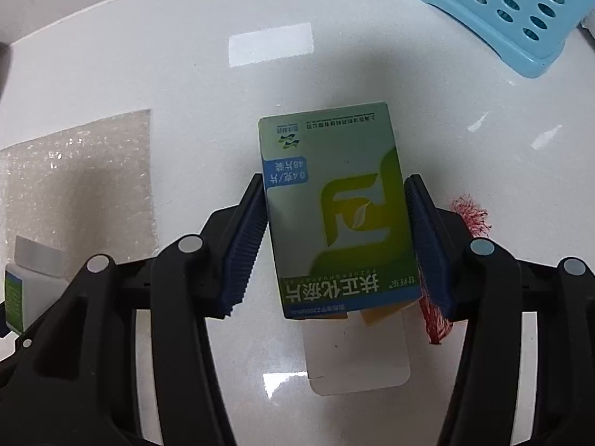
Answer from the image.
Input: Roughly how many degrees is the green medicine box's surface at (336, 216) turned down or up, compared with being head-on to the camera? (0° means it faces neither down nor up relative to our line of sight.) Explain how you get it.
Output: Normal (right, down, forward): [-0.12, 0.02, -0.99]
Result: 0°
